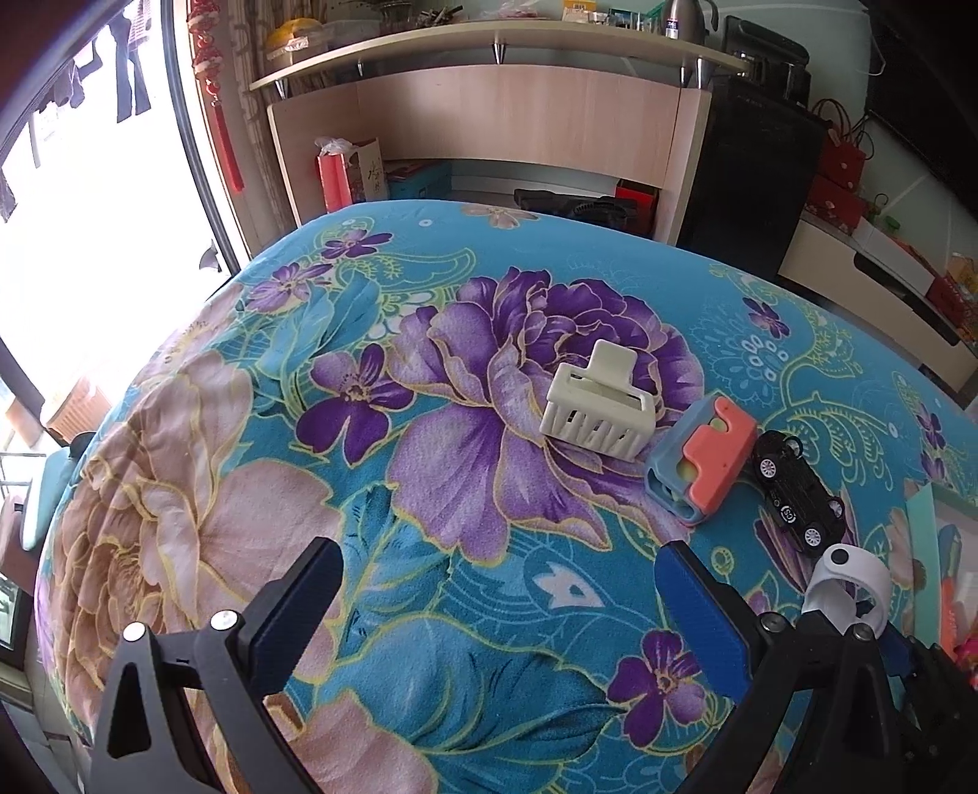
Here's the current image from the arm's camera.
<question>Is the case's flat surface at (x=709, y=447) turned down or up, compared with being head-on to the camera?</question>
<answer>up</answer>
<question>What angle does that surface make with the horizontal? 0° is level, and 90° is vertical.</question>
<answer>7 degrees</answer>
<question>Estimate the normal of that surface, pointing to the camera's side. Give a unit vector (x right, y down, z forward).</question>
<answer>[-0.10, -0.68, -0.73]</answer>
